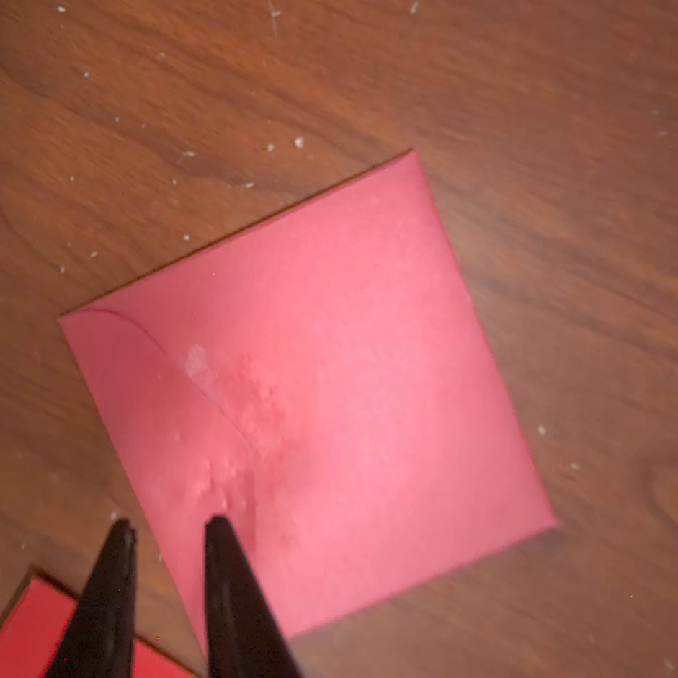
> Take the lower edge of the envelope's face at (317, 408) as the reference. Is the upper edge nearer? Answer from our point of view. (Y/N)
Y
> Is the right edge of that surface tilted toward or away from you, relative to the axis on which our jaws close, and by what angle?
2 degrees toward
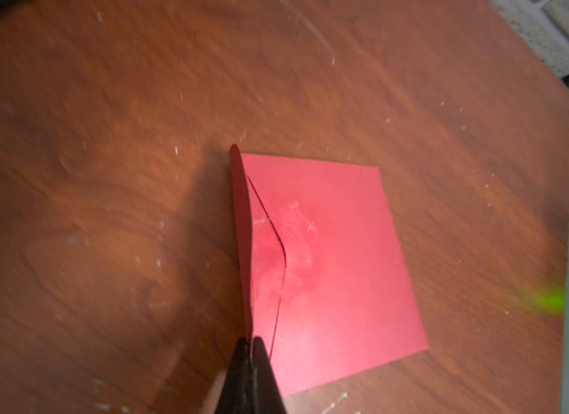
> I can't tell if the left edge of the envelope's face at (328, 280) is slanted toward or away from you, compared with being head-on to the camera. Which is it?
toward
